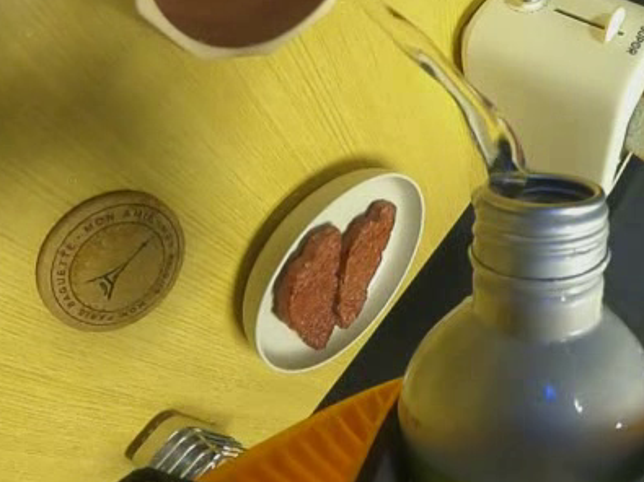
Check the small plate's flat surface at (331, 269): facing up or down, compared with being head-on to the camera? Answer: down
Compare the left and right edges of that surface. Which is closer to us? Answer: left
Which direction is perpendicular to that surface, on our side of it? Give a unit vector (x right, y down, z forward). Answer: x=0.74, y=0.42, z=-0.53
